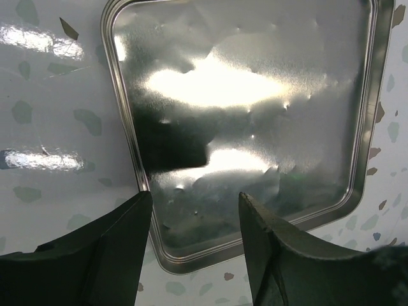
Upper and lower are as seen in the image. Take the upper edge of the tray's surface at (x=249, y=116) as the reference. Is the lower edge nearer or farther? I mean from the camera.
Farther.

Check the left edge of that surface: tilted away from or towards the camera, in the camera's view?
Towards.

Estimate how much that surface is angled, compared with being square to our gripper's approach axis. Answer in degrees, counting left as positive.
-20

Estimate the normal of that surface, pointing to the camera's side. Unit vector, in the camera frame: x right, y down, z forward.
[0.30, 0.34, -0.89]

